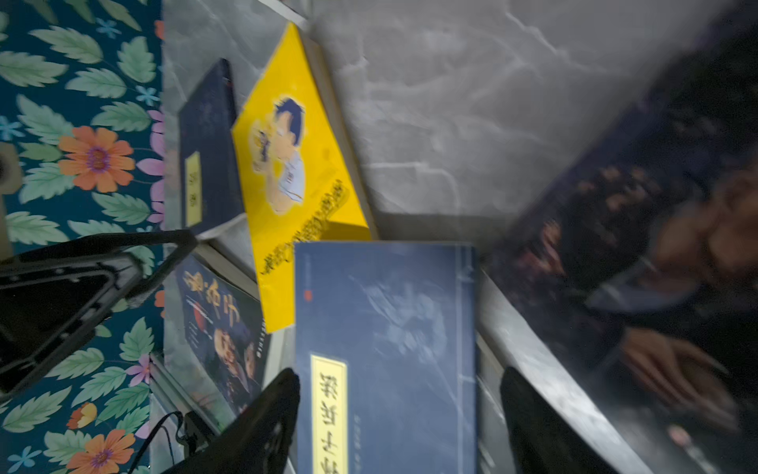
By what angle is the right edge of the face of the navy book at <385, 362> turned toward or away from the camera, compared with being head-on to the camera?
Toward the camera by 32 deg
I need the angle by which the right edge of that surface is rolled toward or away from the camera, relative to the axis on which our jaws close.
Toward the camera by 28 deg
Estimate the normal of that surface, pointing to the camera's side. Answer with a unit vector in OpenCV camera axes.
[-0.52, 0.03, -0.85]
